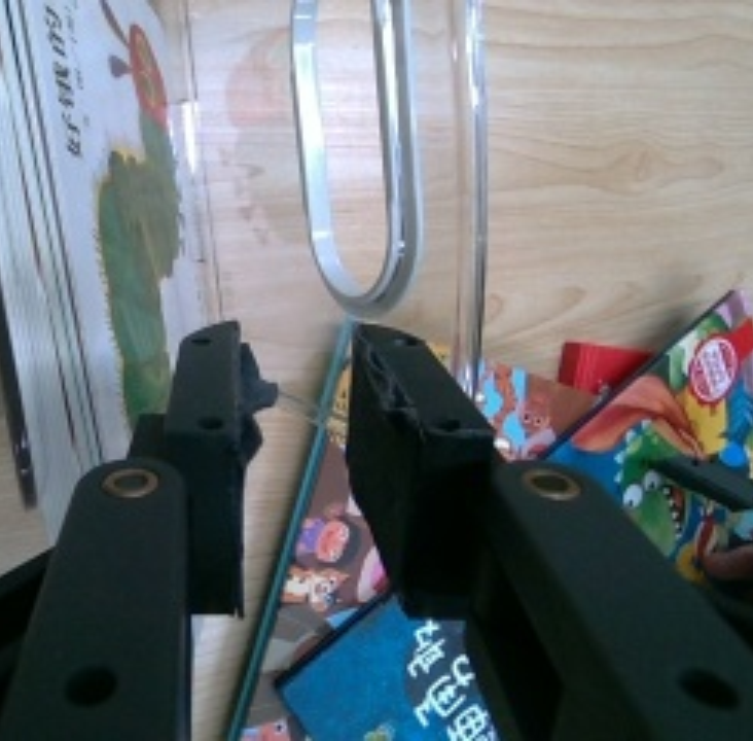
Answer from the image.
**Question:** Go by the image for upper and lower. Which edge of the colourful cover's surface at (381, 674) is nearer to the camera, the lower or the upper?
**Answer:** Upper.

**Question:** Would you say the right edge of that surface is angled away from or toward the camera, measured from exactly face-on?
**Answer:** Away.

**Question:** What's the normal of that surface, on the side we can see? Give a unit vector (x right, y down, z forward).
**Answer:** x=0.54, y=0.15, z=-0.83

